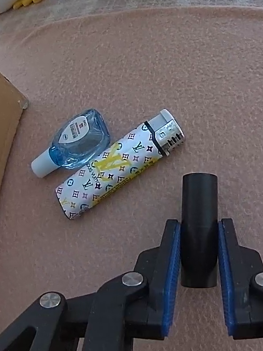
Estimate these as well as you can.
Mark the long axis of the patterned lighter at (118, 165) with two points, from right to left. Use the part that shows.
(177, 122) and (61, 209)

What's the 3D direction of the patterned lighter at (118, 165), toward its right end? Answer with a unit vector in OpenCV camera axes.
x=0.80, y=-0.58, z=-0.12

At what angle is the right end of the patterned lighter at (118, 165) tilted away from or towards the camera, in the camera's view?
Towards by 9°.

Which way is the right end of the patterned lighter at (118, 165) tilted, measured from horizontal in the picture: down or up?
Up.

